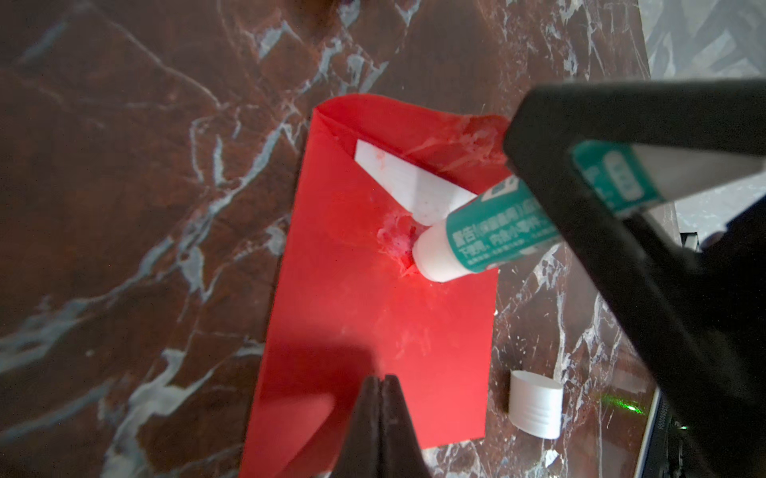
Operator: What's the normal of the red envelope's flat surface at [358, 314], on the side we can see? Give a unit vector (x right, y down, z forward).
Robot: x=0.54, y=-0.01, z=-0.84
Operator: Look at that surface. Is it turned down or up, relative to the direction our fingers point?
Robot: Up.
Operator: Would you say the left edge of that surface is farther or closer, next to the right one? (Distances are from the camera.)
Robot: Closer.
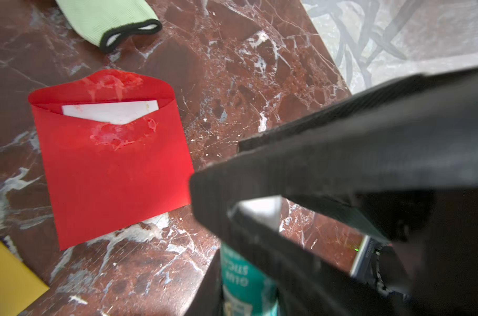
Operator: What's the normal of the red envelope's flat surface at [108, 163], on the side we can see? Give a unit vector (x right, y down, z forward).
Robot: x=0.44, y=-0.19, z=-0.87
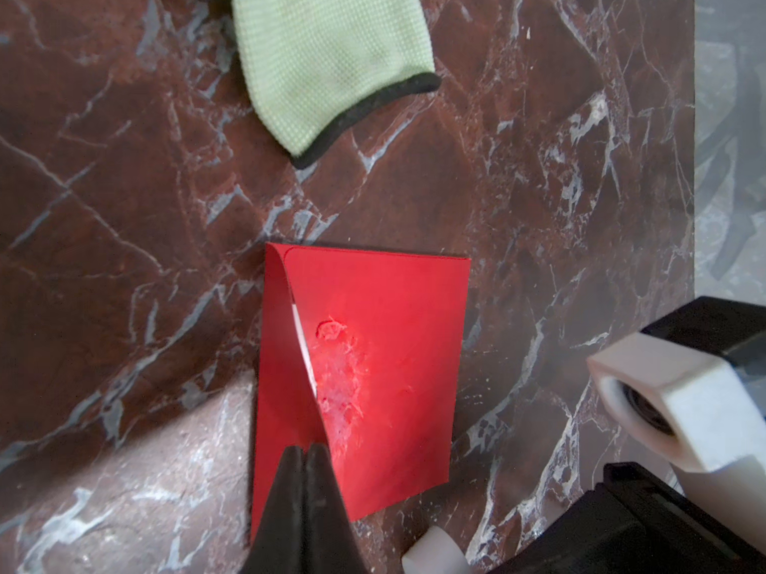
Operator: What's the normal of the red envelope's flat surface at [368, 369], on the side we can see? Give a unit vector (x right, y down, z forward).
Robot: x=0.67, y=0.13, z=-0.74
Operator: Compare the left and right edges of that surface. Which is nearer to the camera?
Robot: Left.
